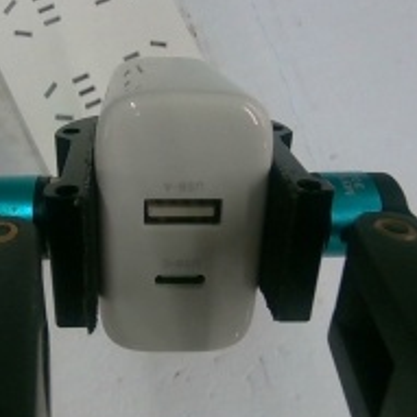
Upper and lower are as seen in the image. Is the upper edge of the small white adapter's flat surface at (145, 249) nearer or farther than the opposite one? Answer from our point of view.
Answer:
nearer
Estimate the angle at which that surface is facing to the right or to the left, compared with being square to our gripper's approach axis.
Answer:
left by 5 degrees
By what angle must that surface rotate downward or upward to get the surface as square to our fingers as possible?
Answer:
0 degrees
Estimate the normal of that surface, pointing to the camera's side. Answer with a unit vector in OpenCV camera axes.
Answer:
[0.06, 0.36, -0.93]
